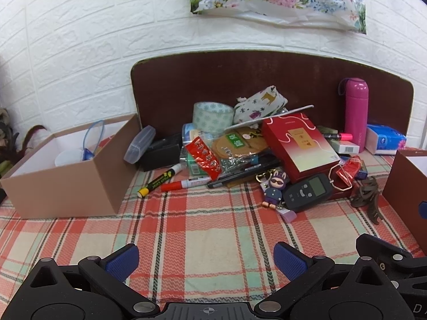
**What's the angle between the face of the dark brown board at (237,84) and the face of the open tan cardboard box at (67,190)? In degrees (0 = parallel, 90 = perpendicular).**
4 deg

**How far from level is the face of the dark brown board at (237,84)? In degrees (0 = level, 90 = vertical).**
86 deg

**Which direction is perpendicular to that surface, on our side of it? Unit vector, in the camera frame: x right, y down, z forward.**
x=0.01, y=0.45, z=-0.89

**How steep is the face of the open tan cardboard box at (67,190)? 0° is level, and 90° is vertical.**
90 deg

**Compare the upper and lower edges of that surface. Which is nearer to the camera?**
the upper edge

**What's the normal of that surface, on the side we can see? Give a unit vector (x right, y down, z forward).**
x=0.05, y=0.50, z=-0.86

